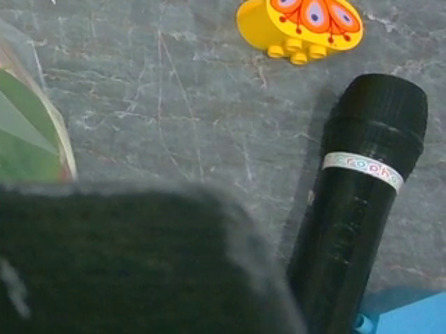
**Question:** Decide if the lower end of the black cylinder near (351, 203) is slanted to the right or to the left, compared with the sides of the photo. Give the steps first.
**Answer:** Ends: lower (309, 332); upper (393, 77)
Result: To the left

